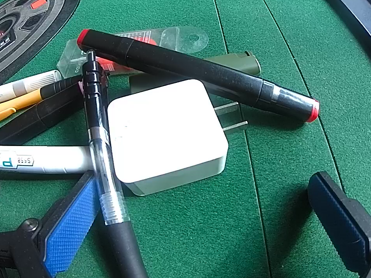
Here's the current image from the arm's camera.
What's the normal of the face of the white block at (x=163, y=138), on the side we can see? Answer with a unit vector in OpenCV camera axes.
x=-0.08, y=-0.43, z=-0.90
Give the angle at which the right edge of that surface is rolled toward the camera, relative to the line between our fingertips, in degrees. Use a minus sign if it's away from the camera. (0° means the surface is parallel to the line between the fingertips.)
0
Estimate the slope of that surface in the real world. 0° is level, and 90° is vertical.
2°
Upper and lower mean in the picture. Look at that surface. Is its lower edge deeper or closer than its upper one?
closer
